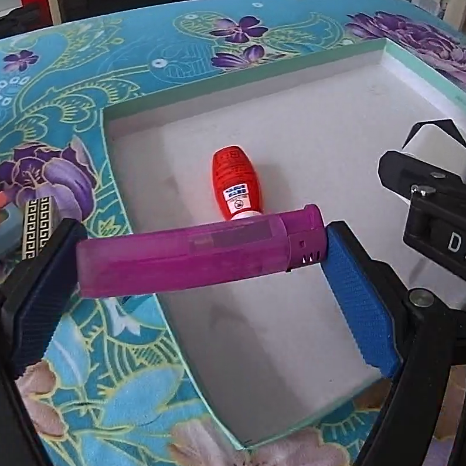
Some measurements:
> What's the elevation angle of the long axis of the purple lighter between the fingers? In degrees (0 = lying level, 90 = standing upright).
3 deg
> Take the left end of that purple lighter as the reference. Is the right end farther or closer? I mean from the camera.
farther
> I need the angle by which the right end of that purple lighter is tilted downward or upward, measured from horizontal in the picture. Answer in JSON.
{"direction": "up", "degrees": 10}
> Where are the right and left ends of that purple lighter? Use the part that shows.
column 327, row 230 and column 76, row 273
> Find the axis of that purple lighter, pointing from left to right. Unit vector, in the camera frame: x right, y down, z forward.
[0.96, -0.18, 0.22]
